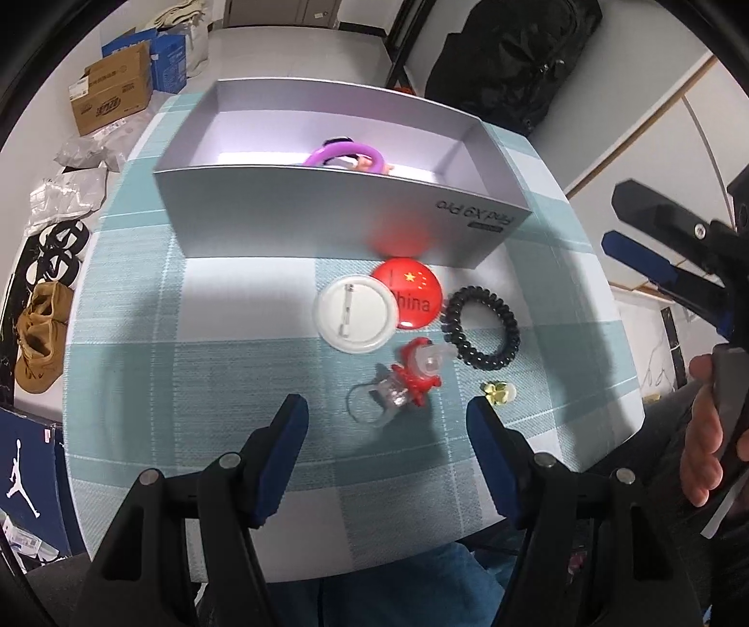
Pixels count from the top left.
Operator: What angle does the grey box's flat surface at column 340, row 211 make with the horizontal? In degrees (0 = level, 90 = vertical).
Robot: 90 deg
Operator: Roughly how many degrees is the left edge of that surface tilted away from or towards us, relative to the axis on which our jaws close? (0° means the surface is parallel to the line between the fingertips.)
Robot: towards us by 7 deg
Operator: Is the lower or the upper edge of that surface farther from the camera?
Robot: the lower edge
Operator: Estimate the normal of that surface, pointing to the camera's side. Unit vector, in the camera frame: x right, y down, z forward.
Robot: x=0.11, y=0.92, z=-0.38
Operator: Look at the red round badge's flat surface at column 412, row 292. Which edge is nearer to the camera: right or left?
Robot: the left edge
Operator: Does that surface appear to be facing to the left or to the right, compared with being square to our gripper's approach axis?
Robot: to the right
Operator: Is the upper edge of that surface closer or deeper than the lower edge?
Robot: deeper
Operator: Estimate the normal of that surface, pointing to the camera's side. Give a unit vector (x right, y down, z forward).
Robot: x=0.21, y=-0.33, z=-0.92
